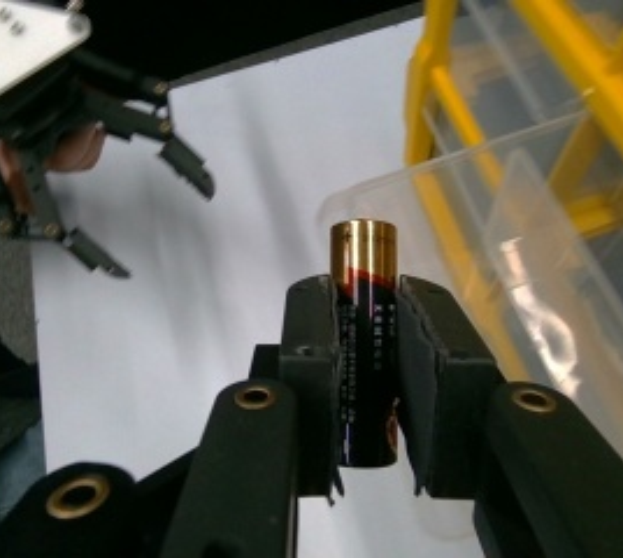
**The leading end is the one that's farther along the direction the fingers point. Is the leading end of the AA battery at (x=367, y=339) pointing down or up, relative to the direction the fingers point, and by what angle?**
up by 61°

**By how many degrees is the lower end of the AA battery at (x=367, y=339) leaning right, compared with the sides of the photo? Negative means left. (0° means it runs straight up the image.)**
2

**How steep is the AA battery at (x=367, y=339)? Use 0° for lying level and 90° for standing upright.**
15°

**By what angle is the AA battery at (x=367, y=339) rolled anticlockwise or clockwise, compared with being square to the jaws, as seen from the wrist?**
anticlockwise by 2°

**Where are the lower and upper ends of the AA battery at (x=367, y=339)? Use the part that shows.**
(x=373, y=466) and (x=362, y=219)

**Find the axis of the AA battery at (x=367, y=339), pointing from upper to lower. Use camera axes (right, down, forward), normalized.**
(0.02, 0.98, -0.19)

